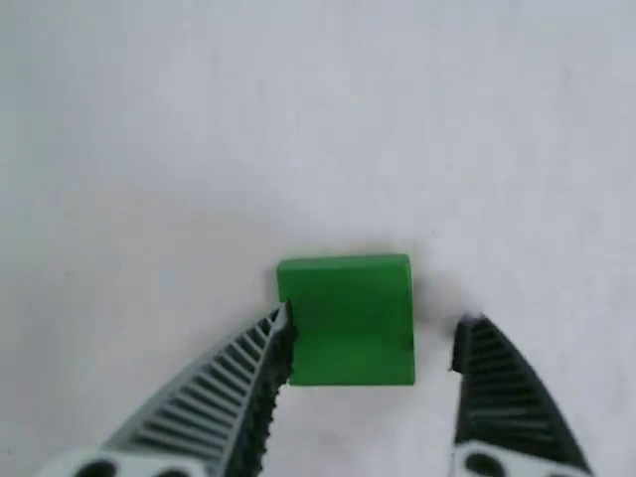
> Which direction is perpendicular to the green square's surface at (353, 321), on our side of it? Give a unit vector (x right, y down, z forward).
x=-0.12, y=0.24, z=-0.96
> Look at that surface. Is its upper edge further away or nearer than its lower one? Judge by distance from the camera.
nearer
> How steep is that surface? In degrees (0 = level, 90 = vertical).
5 deg
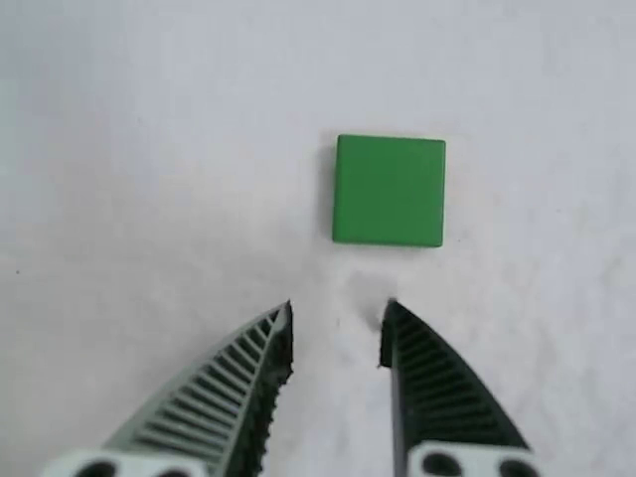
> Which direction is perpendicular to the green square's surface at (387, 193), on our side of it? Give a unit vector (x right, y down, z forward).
x=-0.01, y=-0.09, z=-1.00
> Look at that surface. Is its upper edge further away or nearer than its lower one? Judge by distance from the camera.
further away
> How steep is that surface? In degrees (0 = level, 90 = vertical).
2 deg
